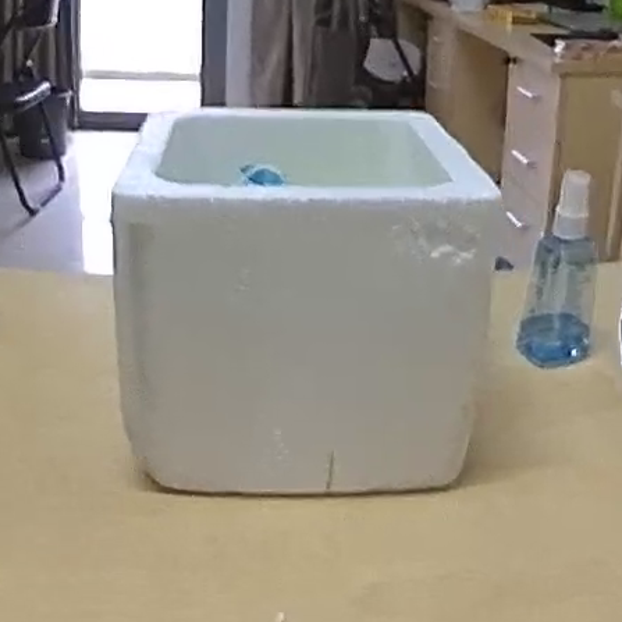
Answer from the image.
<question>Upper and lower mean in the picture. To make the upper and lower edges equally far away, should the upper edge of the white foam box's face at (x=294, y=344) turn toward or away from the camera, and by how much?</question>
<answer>turn it away from the camera by 28°</answer>
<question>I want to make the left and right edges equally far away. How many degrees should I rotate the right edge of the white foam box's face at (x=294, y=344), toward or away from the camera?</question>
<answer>turn it toward the camera by 4°</answer>
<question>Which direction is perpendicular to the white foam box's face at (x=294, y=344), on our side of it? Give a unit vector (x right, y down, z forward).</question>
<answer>[0.07, 0.44, -0.89]</answer>
